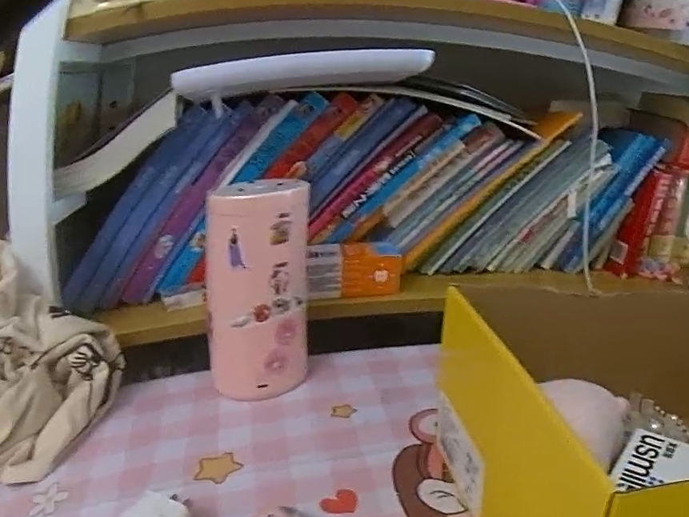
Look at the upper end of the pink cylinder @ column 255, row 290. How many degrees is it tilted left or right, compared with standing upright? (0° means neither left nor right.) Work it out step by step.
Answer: Ends: upper column 260, row 180; lower column 258, row 400
Axis, lower to upper (right, down, forward): (0.03, -0.97, -0.25)
Up: (0.01, -0.96, -0.27)
Result: Right by 1 degree
